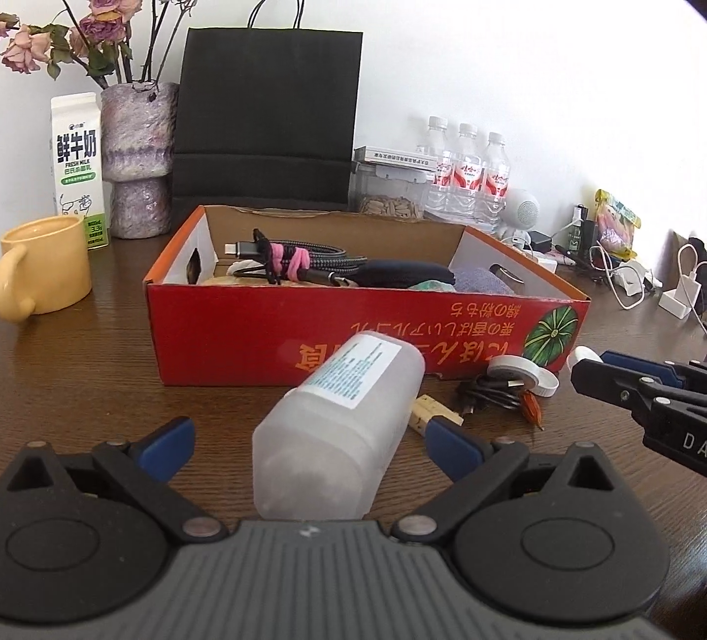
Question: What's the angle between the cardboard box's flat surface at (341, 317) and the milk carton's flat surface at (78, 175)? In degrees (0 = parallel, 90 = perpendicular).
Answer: 35 degrees

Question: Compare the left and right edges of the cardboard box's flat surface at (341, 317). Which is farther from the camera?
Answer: Right

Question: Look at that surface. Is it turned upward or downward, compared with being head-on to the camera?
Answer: Down

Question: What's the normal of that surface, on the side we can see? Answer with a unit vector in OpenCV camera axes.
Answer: [0.23, 0.52, -0.82]

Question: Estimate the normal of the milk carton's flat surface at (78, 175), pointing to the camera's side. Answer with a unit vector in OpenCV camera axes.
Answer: [0.75, 0.38, -0.54]

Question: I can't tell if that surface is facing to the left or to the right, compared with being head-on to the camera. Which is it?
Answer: Right

